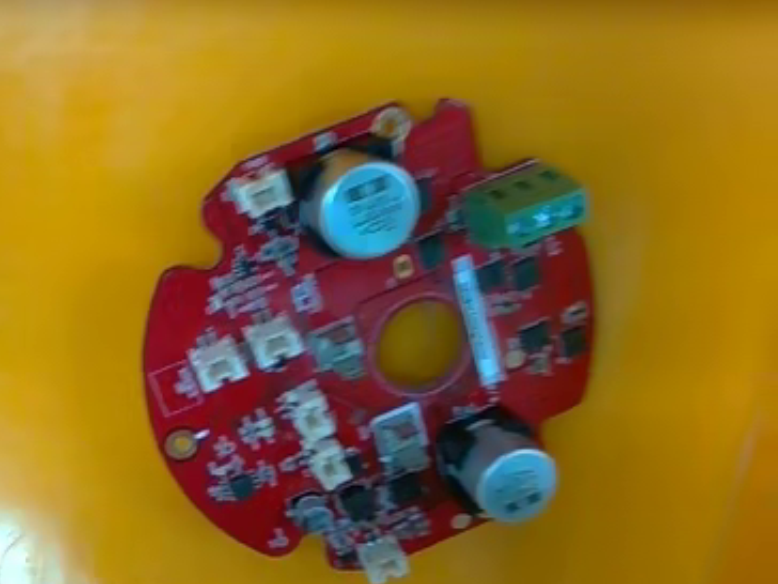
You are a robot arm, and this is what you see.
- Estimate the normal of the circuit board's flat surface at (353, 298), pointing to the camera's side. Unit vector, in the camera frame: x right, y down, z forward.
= [0.36, 0.28, -0.89]
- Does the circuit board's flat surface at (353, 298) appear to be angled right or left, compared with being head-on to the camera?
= right
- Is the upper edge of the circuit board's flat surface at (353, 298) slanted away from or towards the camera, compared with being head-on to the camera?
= towards the camera
